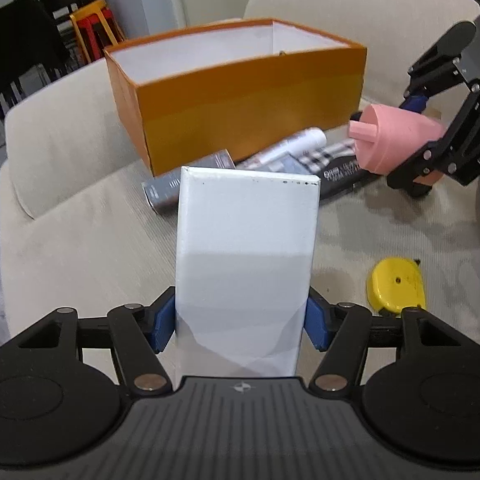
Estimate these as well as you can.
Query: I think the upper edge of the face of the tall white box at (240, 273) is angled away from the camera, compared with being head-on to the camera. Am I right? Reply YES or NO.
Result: NO
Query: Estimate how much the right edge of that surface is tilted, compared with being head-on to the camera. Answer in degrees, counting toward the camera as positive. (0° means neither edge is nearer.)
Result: -2
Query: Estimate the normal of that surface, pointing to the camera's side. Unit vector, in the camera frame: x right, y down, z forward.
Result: x=0.03, y=0.19, z=-0.98
